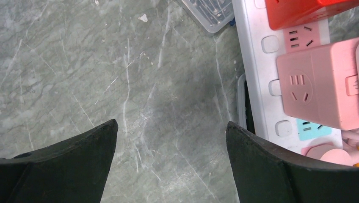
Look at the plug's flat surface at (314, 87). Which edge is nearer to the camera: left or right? Right.
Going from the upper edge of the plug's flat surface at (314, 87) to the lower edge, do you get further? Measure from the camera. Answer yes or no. Yes.
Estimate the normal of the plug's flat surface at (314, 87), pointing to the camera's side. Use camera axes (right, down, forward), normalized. (-0.98, 0.20, -0.04)
